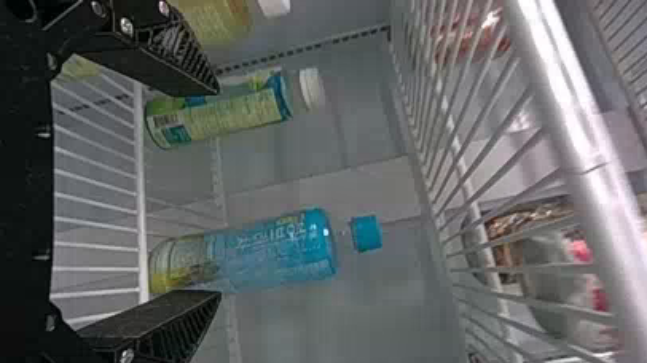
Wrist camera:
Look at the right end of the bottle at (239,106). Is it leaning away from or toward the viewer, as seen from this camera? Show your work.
Ends: right (322,83); left (148,131)
Axis, left to right (right, down, forward): x=0.96, y=-0.24, z=-0.12
Result: Toward.
